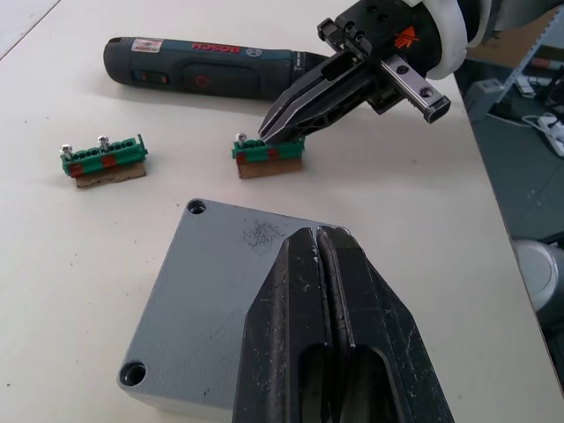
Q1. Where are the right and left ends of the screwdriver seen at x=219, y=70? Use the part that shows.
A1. x=322, y=81 and x=103, y=58

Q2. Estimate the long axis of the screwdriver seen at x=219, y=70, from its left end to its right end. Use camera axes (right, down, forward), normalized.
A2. [0.99, 0.08, 0.07]

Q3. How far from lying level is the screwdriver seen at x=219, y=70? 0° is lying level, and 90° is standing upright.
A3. 0°.

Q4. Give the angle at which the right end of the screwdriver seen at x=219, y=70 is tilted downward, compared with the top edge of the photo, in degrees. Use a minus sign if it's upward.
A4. 6

